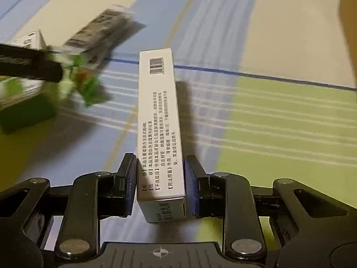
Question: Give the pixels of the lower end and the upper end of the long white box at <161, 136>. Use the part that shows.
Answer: <161, 222> and <161, 48>

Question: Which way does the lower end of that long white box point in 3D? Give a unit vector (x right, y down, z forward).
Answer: [0.04, 0.80, -0.60]

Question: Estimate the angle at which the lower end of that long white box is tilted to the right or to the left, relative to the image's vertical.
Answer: 0°

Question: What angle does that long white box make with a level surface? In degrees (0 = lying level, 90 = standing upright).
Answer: 4°

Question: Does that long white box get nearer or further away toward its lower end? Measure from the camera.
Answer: Nearer

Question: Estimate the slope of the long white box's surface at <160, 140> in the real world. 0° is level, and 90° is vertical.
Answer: 3°

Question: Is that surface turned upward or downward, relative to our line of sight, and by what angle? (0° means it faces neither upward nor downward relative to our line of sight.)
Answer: 36° up

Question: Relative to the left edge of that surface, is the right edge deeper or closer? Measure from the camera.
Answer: Closer

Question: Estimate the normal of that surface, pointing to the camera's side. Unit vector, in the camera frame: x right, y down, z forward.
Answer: [-0.10, -0.59, -0.80]

